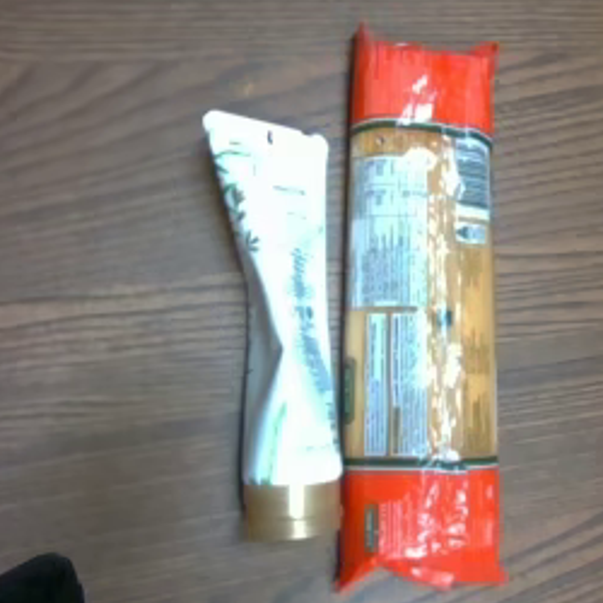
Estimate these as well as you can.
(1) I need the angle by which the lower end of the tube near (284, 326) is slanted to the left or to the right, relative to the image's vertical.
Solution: 4 degrees right
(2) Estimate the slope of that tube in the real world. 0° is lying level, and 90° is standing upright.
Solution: 1 degree
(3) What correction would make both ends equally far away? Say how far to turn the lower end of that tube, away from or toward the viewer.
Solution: turn it 8 degrees away from the viewer
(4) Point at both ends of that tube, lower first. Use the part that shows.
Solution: (300, 539) and (270, 111)
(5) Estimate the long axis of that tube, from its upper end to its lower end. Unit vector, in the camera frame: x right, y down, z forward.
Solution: (0.07, 0.98, -0.16)
